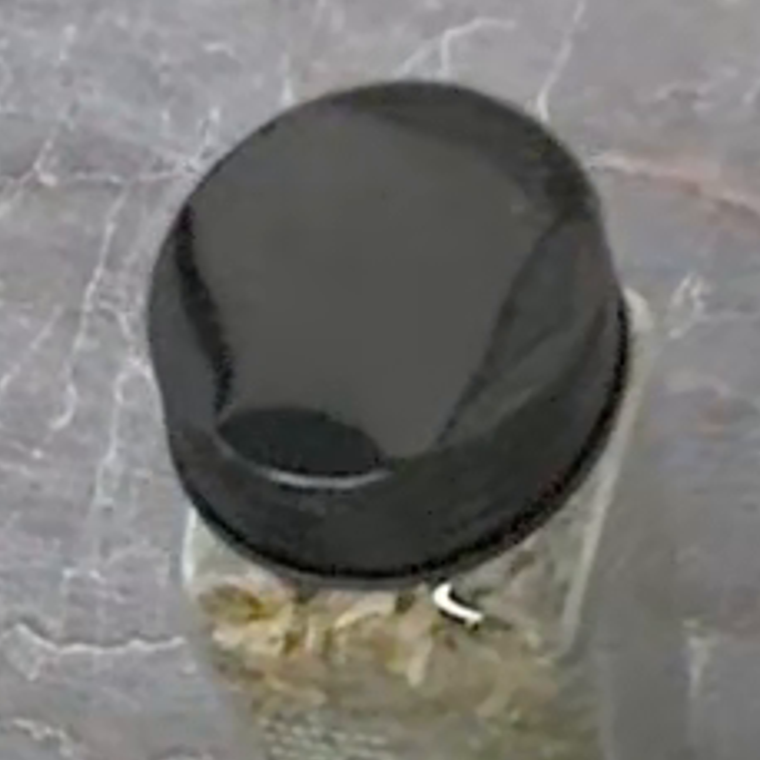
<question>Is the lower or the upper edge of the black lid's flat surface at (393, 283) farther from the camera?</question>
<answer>Upper.</answer>
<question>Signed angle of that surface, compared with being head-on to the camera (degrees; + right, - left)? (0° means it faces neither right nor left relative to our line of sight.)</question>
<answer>-12</answer>
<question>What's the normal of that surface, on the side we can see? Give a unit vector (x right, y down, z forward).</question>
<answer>[-0.18, -0.54, -0.82]</answer>
